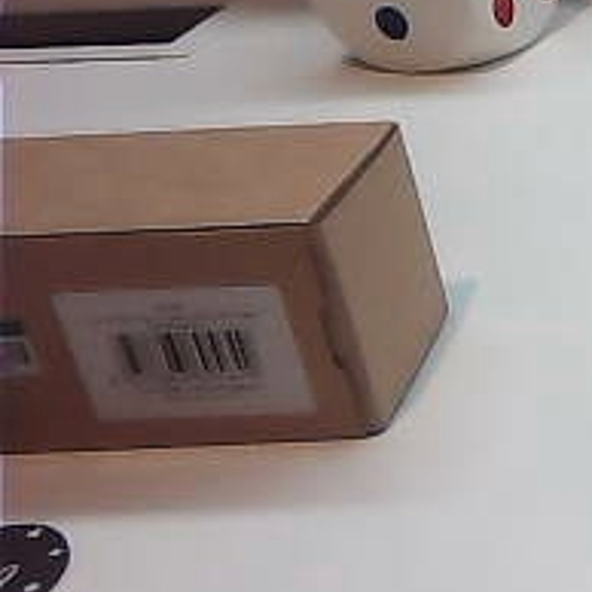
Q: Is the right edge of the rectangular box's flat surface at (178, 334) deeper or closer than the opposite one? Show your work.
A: Normal (right, down, forward): [-0.38, 0.49, -0.79]
Result: Closer
